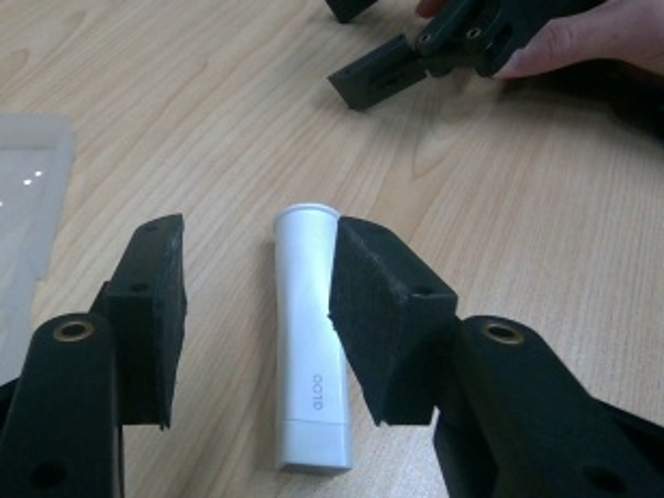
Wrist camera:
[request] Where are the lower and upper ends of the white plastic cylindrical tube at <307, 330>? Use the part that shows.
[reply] <318, 471> and <297, 204>
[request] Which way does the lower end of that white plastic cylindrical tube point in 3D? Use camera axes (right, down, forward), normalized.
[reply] x=0.10, y=0.85, z=-0.51
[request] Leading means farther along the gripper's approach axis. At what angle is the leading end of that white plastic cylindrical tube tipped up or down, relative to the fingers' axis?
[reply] 39° up
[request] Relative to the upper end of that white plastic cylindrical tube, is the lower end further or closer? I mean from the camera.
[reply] closer
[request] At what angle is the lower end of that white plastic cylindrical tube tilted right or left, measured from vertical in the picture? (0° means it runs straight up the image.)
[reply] 5° right
